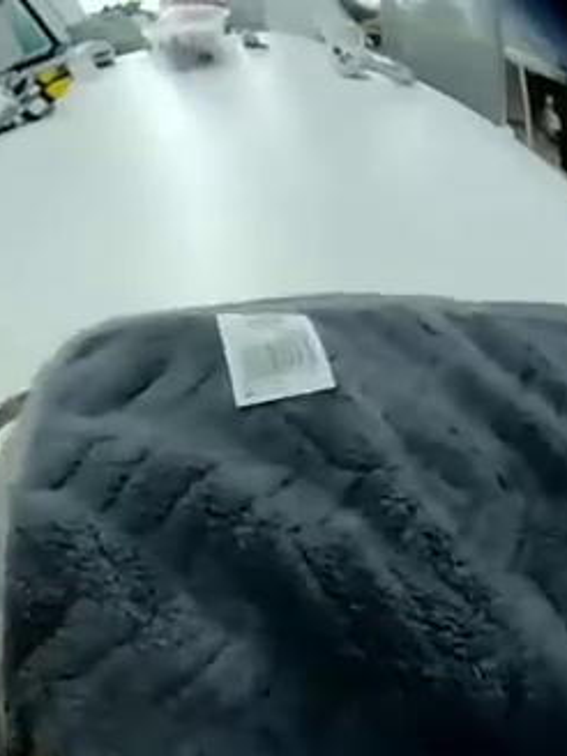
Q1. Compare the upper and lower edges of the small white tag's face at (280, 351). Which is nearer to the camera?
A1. Lower

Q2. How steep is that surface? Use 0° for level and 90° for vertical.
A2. 3 degrees

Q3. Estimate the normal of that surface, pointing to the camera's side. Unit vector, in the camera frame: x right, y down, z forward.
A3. [-0.02, -0.70, -0.71]

